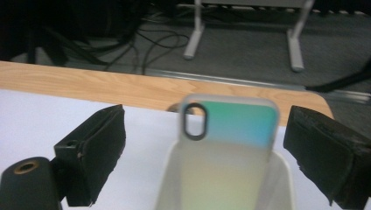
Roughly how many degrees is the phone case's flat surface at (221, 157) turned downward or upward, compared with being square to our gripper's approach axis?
down by 4°

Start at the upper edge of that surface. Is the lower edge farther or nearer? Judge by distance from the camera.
farther

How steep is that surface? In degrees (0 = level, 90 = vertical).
62°

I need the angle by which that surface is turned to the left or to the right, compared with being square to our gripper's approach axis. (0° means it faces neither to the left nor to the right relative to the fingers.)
left by 9°

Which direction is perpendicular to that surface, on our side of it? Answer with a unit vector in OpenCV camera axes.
[-0.15, 0.37, -0.92]

